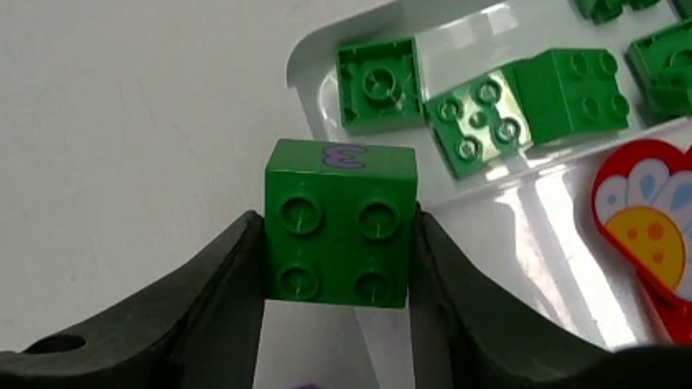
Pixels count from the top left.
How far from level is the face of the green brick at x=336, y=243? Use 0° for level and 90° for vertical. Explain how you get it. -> Normal (right, down, forward): x=-0.04, y=0.36, z=-0.93
Up: x=-0.21, y=-0.08, z=-0.97
Result: 27°
